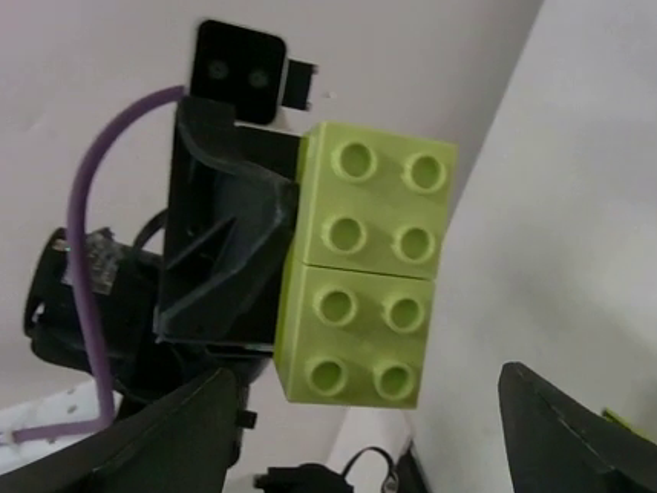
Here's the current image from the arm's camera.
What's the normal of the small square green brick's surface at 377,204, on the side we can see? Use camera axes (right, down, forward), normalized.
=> [0.04, 0.16, -0.99]
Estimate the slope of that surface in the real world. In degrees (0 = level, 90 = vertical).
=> 83°
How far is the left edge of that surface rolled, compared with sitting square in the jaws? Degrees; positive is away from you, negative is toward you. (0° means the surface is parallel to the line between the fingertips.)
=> -8
